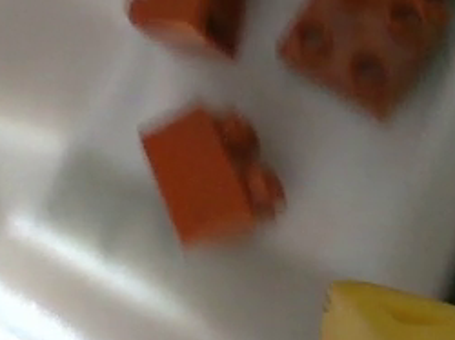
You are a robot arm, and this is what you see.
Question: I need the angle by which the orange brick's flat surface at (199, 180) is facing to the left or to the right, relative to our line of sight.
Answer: to the left by 19°

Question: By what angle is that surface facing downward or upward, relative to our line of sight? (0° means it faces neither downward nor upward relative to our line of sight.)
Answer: upward by 4°

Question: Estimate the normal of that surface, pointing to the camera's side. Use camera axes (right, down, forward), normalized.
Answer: [-0.29, -0.07, -0.95]

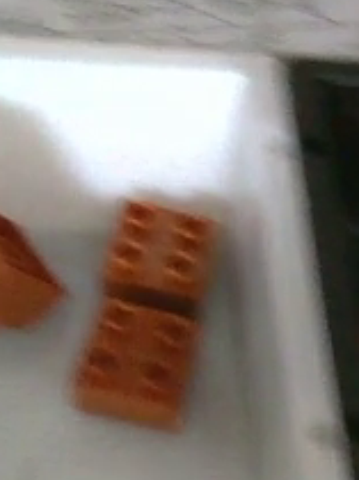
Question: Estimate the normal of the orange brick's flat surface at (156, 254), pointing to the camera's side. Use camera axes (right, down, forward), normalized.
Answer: [0.05, -0.51, -0.86]

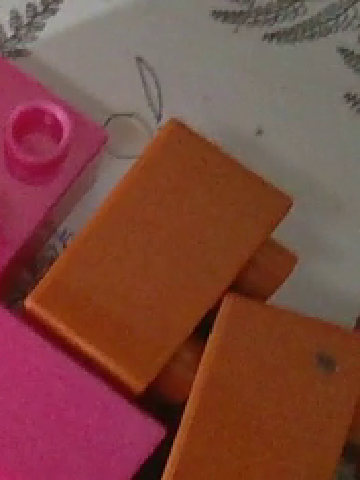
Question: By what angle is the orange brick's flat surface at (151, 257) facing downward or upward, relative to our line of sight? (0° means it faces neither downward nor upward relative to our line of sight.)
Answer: upward by 14°

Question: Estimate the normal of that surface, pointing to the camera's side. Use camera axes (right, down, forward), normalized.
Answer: [0.21, -0.26, -0.94]

